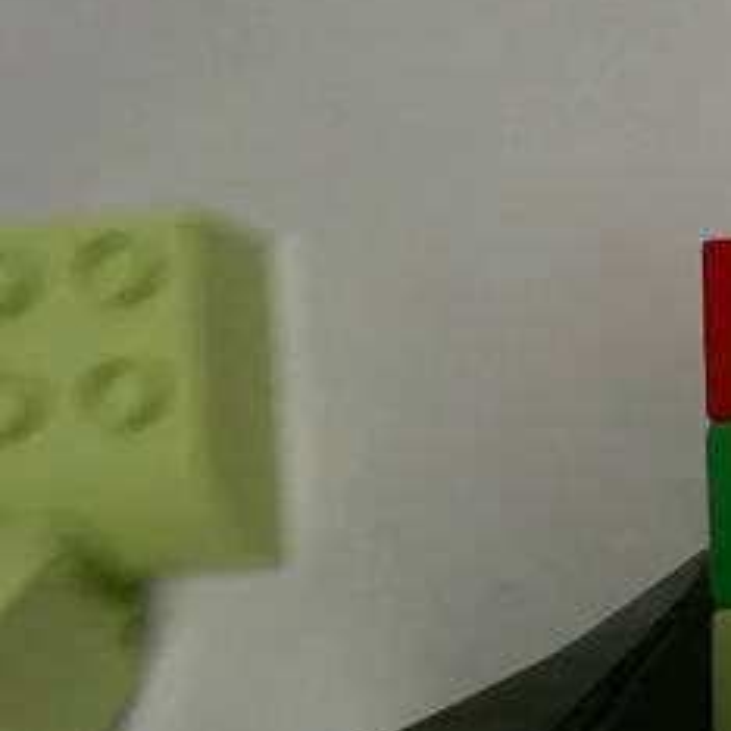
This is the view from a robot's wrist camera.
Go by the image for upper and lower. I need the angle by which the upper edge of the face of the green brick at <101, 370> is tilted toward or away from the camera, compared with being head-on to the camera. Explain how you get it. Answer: Normal (right, down, forward): [-0.47, -0.15, -0.87]
Result: away by 10 degrees
